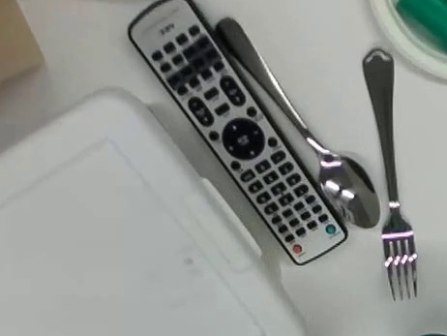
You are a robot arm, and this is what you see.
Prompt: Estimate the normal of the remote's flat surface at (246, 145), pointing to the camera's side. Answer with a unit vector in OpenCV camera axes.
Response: (-0.15, 0.30, -0.94)

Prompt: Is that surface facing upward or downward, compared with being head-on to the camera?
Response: Down

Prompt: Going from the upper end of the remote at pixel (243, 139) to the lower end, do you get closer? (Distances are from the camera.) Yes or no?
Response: No

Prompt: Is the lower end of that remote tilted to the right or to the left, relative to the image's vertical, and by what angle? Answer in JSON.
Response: {"direction": "right", "degrees": 36}

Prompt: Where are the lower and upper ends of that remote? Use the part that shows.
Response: (325, 254) and (149, 7)

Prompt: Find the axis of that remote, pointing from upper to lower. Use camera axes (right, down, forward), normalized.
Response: (0.58, 0.80, 0.16)

